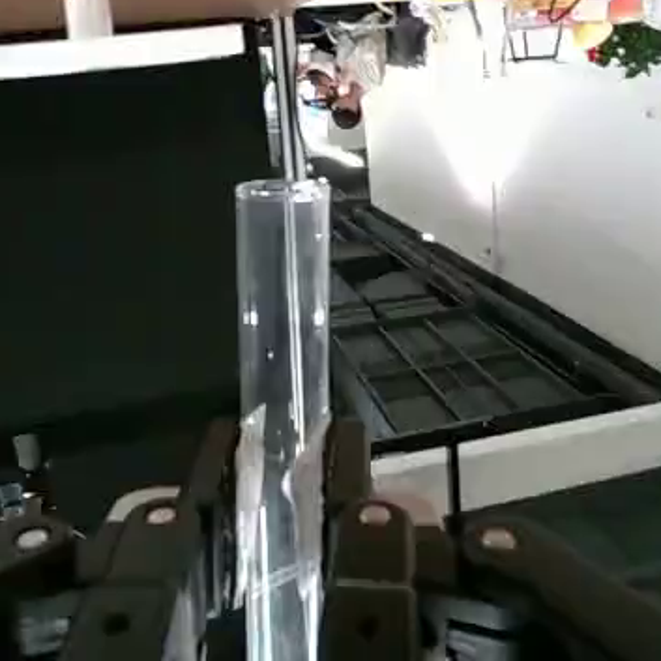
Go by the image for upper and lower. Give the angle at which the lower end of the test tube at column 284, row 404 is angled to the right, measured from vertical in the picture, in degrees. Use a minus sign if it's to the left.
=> -1
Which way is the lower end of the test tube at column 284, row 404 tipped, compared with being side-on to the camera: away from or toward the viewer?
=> Away.
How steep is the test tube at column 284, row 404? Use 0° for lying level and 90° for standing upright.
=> 80°.
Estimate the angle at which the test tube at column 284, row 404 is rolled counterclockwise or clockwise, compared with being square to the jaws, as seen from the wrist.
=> 2° CW.
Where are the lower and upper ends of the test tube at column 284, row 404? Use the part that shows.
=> column 280, row 660 and column 288, row 182
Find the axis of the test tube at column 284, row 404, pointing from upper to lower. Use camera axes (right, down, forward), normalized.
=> [-0.02, 0.97, 0.23]
